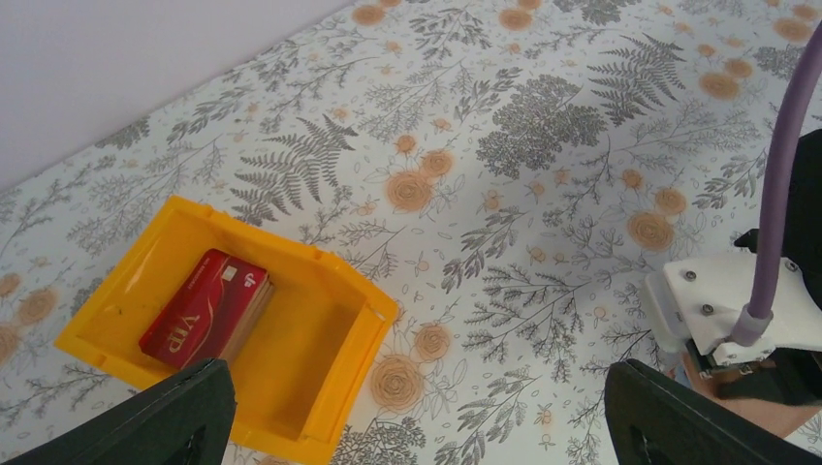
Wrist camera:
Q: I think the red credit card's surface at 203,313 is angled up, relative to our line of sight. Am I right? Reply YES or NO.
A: YES
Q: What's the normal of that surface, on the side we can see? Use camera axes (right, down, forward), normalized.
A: x=0.02, y=-0.45, z=-0.89
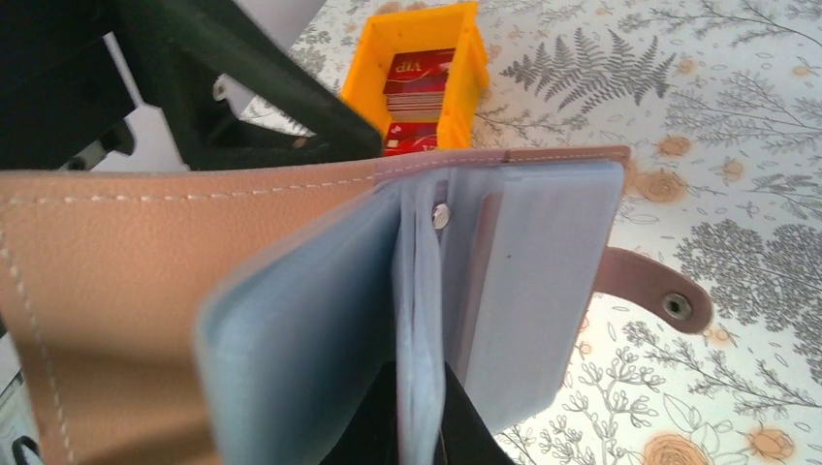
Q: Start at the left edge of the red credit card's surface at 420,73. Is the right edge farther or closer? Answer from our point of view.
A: Closer.
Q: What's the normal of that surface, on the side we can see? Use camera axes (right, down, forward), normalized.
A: x=-0.39, y=-0.29, z=-0.88
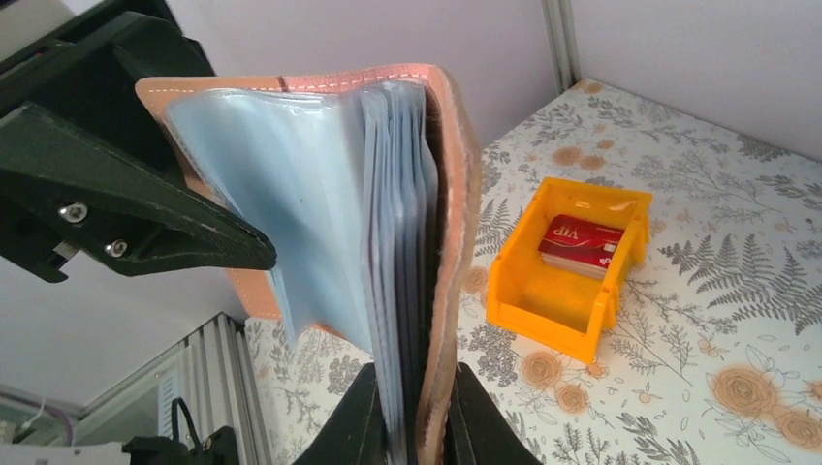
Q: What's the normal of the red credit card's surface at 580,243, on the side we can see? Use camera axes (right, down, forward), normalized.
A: x=-0.41, y=-0.57, z=-0.71
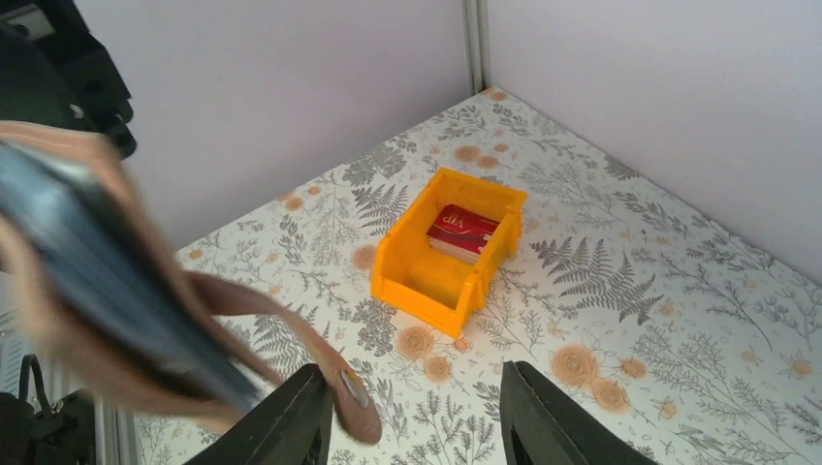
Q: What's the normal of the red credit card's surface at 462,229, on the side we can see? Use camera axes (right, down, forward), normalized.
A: x=-0.20, y=-0.59, z=-0.78
